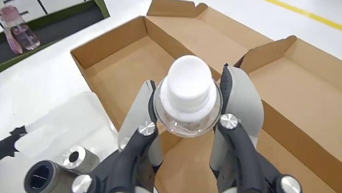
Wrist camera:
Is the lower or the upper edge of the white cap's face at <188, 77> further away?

Upper

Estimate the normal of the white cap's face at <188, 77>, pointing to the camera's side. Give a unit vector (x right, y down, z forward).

[-0.10, -0.29, -0.95]

